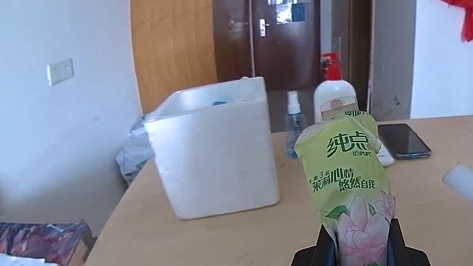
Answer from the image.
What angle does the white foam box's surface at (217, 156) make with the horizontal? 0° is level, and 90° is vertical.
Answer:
90 deg.
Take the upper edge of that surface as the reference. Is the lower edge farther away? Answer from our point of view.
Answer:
Yep.
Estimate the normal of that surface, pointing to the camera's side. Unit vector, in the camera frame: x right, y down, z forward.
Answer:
[-0.04, 0.36, -0.93]
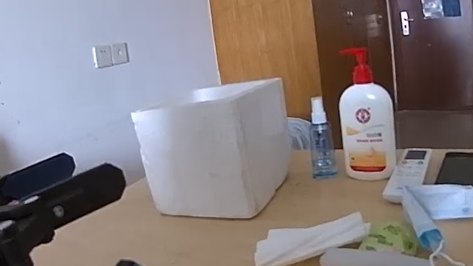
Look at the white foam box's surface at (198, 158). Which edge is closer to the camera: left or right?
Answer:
The right edge.
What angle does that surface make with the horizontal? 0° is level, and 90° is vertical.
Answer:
89 deg.
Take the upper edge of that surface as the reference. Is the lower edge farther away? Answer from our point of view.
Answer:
Yep.
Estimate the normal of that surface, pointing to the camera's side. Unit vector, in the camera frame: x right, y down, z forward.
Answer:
[-0.44, 0.29, -0.85]
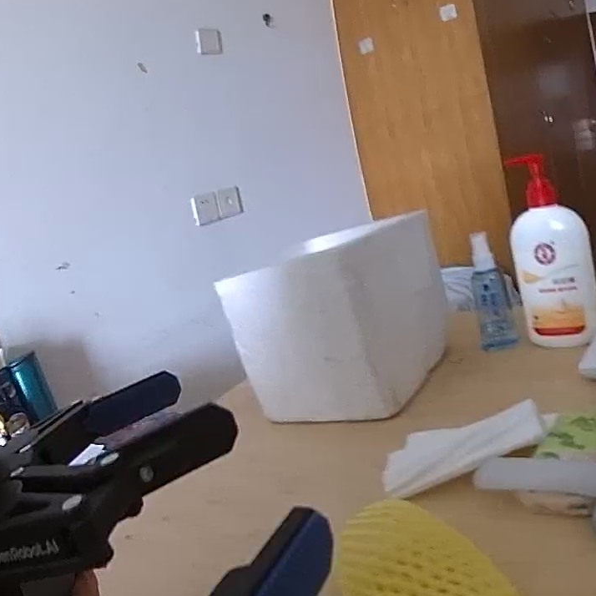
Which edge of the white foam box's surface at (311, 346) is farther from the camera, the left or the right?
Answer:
The left edge.
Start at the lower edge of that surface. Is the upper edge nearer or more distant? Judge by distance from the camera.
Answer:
Nearer.
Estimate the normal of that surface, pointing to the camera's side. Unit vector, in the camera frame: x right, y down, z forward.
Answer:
[-0.59, 0.33, -0.74]
